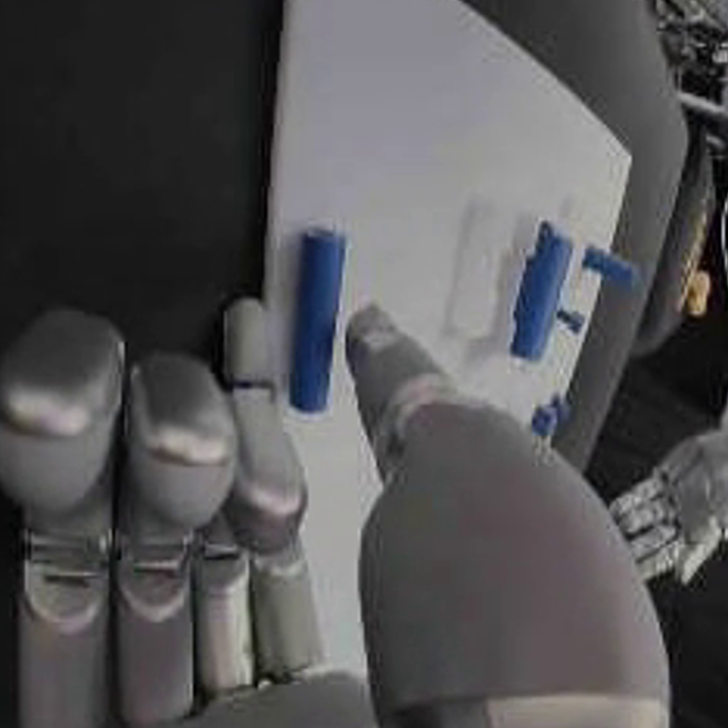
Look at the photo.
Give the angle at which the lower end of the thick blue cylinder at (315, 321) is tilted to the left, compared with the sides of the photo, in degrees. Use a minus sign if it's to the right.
6
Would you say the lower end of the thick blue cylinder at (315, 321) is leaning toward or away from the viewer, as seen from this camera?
Away.
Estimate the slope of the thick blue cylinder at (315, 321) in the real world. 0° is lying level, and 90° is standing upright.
1 degree.
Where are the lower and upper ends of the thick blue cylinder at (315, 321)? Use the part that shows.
(306, 412) and (325, 229)
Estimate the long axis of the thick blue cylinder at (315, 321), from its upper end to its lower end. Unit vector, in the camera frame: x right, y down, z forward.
x=-0.17, y=0.90, z=0.39
